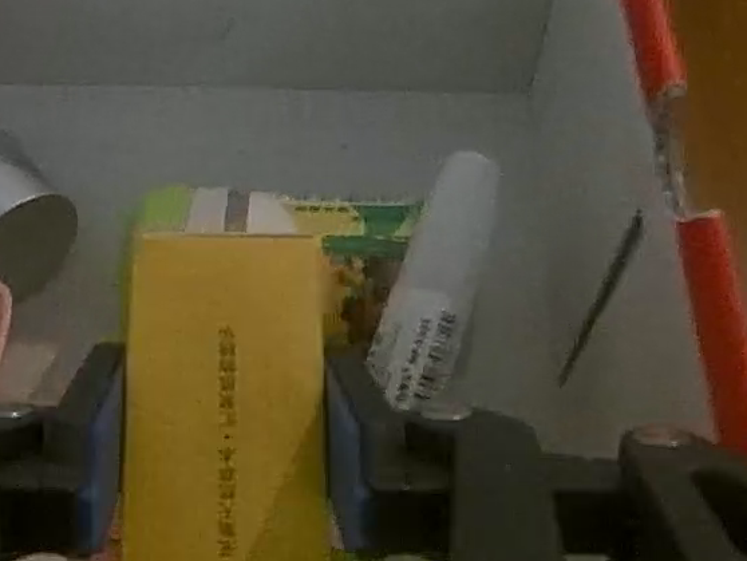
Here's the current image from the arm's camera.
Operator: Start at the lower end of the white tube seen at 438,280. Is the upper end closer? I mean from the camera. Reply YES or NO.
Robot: NO
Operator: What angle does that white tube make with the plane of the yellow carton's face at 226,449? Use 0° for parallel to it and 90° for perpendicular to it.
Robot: 15°
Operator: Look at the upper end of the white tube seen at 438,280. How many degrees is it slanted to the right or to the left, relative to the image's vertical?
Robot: 18° to the right
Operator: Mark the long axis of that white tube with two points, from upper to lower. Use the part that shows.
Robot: 478,152 and 396,407
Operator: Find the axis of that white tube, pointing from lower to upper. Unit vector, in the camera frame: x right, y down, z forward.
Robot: (0.31, -0.92, 0.22)
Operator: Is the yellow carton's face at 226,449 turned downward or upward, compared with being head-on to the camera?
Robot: upward
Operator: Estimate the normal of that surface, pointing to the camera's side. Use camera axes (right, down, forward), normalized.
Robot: (0.09, -0.46, -0.88)
